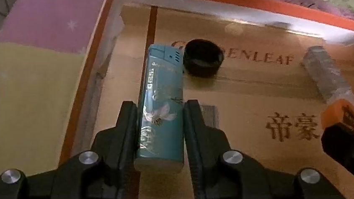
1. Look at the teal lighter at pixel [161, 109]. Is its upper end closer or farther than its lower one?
farther
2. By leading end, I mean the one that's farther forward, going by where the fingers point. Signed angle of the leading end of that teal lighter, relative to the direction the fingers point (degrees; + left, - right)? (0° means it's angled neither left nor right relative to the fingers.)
-5
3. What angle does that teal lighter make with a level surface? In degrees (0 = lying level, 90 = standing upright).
7°
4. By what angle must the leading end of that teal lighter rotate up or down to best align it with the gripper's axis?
turn it down by 23°
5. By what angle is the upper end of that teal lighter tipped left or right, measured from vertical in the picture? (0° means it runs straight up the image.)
right by 5°
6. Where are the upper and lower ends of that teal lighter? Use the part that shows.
[167, 45] and [156, 172]
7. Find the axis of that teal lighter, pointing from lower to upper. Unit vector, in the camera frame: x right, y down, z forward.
(0.02, -0.77, 0.63)
